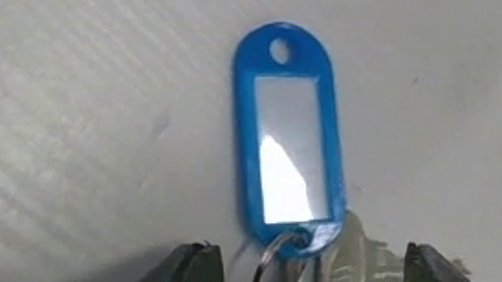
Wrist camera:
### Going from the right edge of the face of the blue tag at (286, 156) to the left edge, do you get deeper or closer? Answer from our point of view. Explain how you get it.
Normal (right, down, forward): [0.47, -0.21, -0.86]
Result: Closer

